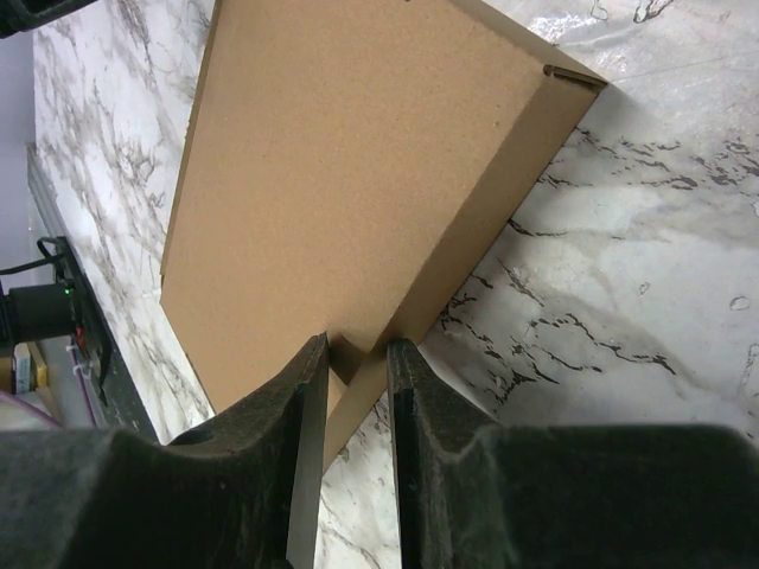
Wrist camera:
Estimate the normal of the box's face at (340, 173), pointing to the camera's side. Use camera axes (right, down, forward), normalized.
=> (-0.70, 0.15, -0.70)
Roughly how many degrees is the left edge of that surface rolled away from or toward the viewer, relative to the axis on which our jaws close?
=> 45 deg away
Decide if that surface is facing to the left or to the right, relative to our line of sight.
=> left
